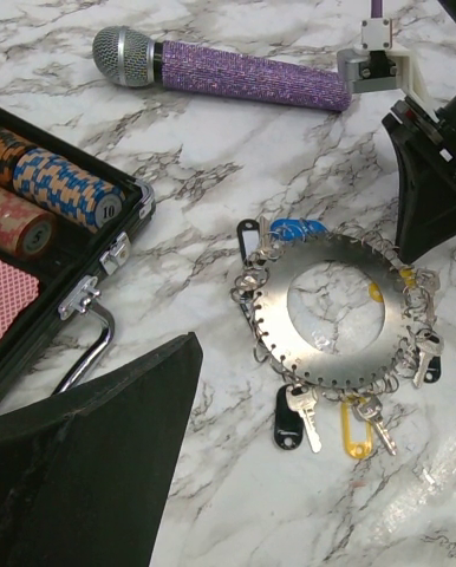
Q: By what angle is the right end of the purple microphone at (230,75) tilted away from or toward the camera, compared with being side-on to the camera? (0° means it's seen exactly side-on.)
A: Away by 4°.
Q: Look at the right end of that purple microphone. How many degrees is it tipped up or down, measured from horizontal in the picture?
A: Down by 10°.
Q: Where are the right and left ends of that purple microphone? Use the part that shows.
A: (351,96) and (92,52)
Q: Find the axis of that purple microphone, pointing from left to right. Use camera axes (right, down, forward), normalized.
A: (1.00, 0.03, 0.08)
